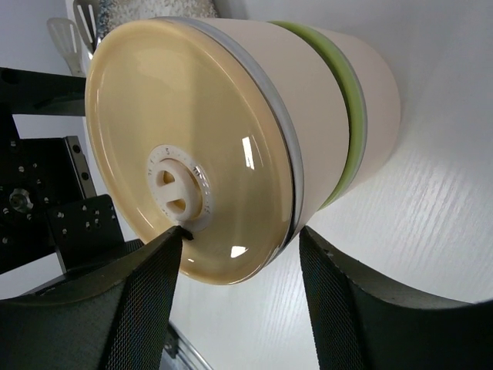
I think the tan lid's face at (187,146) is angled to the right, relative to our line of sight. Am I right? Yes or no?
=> no
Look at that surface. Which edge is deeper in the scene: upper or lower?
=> the lower edge
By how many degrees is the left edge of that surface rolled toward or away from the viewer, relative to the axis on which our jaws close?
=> 37° away from the viewer
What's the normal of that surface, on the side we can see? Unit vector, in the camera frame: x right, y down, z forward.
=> [-0.60, 0.40, -0.69]
